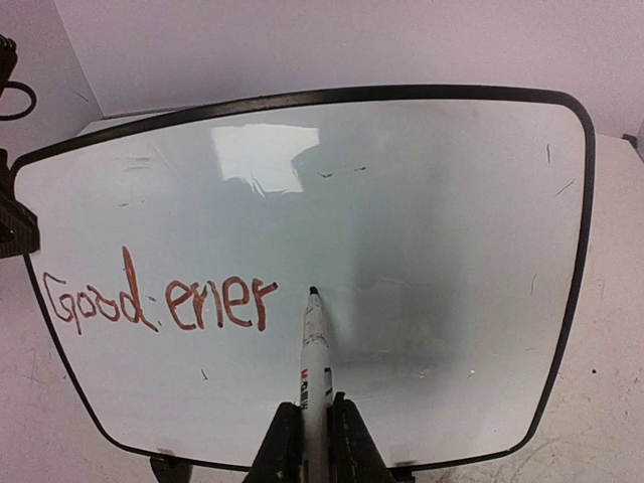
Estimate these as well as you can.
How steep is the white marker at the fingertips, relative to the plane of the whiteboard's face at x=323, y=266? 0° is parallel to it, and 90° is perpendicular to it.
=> 84 degrees
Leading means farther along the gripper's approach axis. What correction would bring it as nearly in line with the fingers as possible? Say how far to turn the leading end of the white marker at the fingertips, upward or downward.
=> turn it upward by 5 degrees
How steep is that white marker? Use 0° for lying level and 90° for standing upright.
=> 27 degrees
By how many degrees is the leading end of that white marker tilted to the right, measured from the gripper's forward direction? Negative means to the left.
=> 0
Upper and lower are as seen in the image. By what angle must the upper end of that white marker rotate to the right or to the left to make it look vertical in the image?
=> 0 degrees
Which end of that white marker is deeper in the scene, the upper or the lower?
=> the upper end
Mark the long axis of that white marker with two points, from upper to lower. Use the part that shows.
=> x=315, y=287 and x=315, y=482
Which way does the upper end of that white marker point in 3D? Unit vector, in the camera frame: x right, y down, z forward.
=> (-0.02, -0.36, 0.93)
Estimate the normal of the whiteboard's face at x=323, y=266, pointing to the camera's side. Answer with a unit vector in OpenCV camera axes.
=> (-0.07, 0.30, -0.95)
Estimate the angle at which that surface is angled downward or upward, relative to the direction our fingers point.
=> upward by 9 degrees
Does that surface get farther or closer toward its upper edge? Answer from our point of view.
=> closer
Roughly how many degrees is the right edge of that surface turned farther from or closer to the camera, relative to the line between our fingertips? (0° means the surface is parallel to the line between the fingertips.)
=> closer to the camera by 5 degrees
